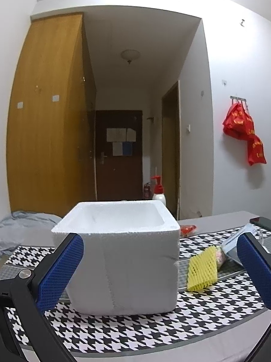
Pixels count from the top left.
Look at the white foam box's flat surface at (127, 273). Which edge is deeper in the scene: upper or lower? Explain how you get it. Normal (right, down, forward): x=0.04, y=0.12, z=-0.99
Result: Lower.
